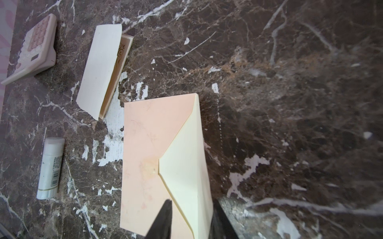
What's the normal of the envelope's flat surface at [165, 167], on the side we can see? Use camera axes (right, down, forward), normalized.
(-0.39, -0.08, -0.92)
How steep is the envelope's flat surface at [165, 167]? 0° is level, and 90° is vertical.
0 degrees
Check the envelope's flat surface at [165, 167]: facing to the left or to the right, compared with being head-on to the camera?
to the left
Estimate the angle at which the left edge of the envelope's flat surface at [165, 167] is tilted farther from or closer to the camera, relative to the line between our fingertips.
farther from the camera by 24 degrees
